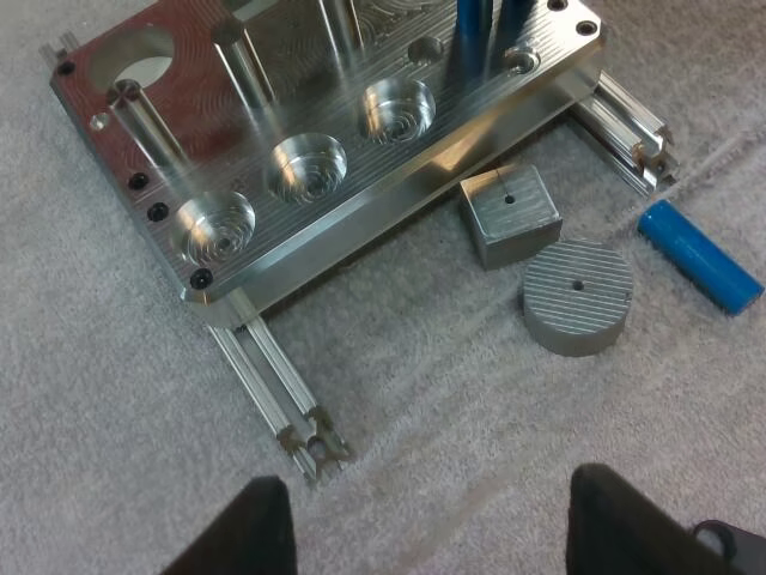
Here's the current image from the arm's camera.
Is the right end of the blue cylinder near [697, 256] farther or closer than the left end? closer
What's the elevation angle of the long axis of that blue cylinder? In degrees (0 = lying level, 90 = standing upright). 1 deg
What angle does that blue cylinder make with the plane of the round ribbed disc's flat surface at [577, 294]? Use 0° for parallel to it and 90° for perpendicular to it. 1 deg
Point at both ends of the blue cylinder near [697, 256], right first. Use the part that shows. [749, 304] and [647, 209]
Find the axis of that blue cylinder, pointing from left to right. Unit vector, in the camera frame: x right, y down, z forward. (0.54, 0.70, -0.46)
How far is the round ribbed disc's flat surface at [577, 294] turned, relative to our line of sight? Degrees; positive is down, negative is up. -25
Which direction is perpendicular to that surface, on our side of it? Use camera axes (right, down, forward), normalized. (-0.17, -0.43, -0.89)
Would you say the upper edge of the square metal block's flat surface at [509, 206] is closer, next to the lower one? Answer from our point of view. no
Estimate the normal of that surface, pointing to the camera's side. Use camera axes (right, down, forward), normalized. (-0.18, -0.41, -0.89)
